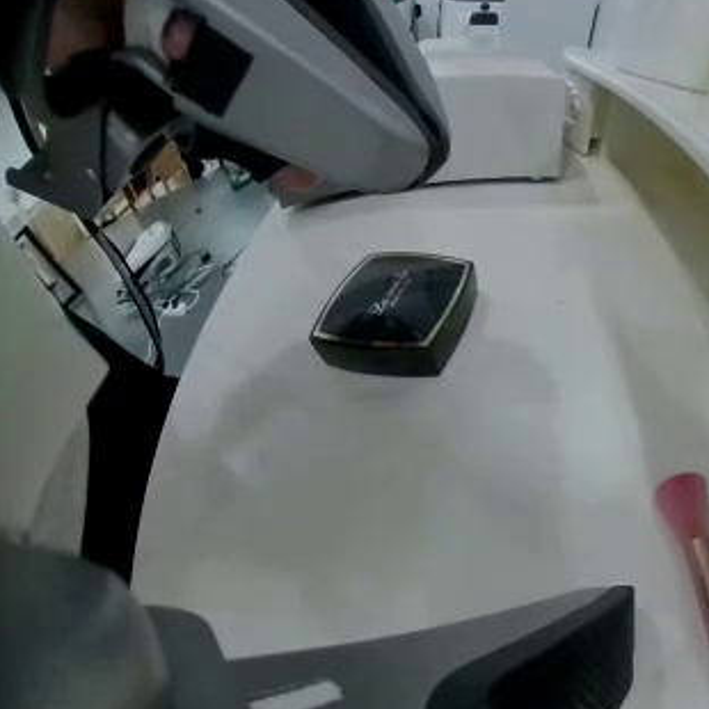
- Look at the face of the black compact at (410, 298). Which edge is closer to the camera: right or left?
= The right edge
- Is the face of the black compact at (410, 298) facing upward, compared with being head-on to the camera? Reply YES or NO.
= YES
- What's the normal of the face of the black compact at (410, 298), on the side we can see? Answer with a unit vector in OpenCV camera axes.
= [-0.39, -0.62, -0.68]
